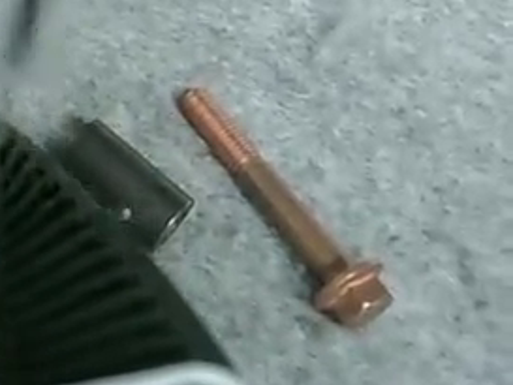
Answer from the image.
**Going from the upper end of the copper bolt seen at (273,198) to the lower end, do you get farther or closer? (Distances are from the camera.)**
Closer

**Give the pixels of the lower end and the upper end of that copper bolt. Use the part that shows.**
(374,318) and (183,92)

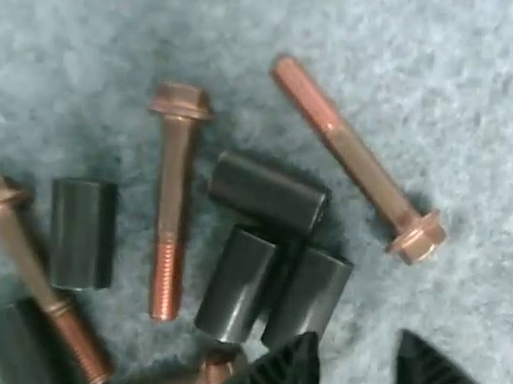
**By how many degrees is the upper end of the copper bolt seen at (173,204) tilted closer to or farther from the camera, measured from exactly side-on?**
3 degrees closer to the camera

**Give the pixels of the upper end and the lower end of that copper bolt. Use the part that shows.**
(184,84) and (162,320)

